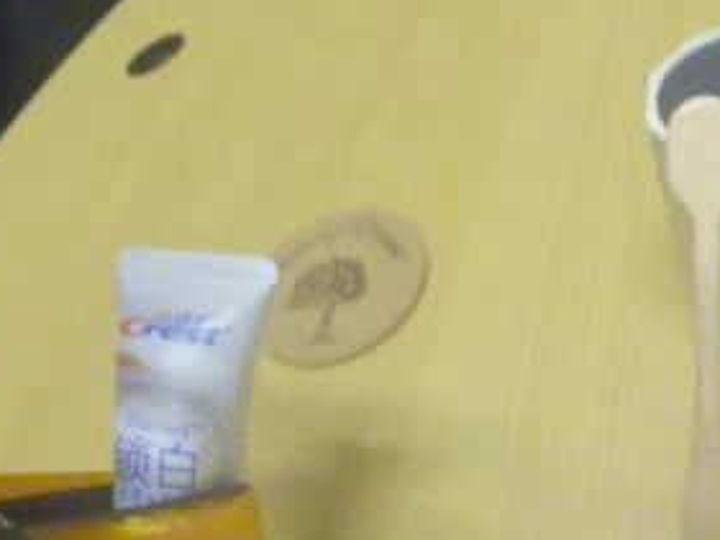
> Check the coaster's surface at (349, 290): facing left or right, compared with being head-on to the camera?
Left
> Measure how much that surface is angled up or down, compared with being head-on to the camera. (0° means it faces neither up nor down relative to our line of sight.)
Up by 39 degrees
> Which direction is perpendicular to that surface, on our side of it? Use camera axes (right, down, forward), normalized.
x=-0.37, y=-0.61, z=-0.70
